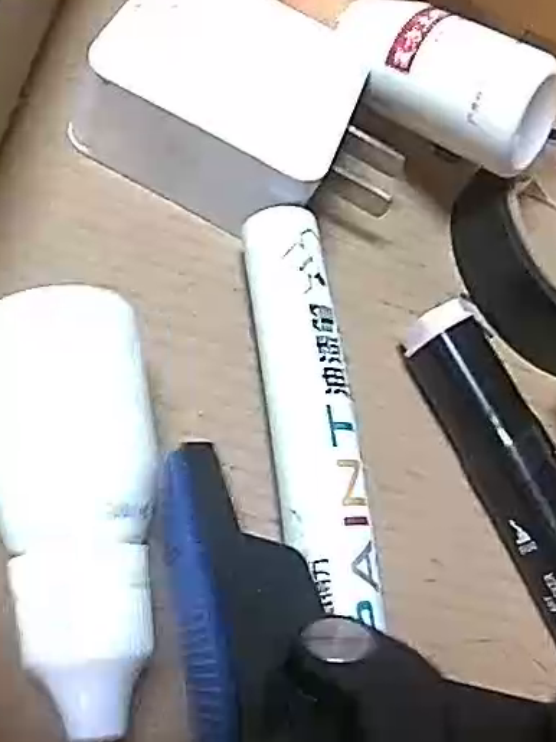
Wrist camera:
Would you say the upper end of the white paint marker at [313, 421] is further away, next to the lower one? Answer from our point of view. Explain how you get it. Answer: Ends: upper [266, 209]; lower [350, 633]
Axis, lower to upper (right, down, forward): [-0.19, -0.92, 0.35]
Result: yes
